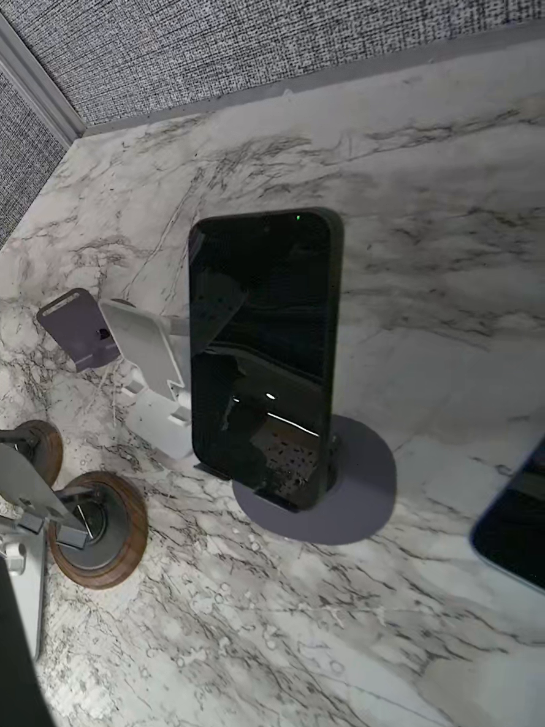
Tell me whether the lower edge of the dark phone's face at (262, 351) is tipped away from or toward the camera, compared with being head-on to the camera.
Away.
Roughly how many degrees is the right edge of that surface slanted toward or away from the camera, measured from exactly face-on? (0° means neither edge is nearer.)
Toward by 34°.
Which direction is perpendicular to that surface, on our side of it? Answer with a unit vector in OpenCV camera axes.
[-0.54, 0.27, -0.80]
